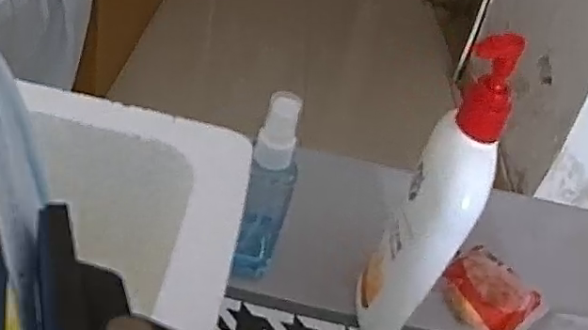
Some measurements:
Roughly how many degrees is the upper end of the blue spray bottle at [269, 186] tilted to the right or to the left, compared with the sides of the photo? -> To the right by 10 deg
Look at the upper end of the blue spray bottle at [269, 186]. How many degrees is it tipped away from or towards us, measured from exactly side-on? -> Towards us by 39 deg
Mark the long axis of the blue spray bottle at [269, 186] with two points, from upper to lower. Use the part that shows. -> [284, 91] and [250, 281]
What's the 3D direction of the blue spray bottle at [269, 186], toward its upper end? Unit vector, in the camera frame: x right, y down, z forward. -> (0.15, -0.80, -0.58)
